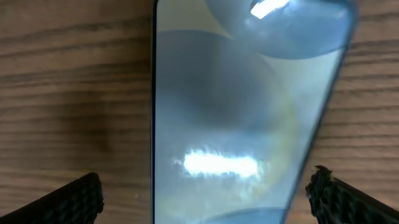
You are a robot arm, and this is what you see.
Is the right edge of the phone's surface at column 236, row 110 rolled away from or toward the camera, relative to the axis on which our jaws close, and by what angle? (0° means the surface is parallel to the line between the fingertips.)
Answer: toward the camera by 2 degrees
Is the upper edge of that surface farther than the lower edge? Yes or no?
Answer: no
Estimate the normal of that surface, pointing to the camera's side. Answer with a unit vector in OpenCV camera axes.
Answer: (-0.04, 0.33, -0.94)
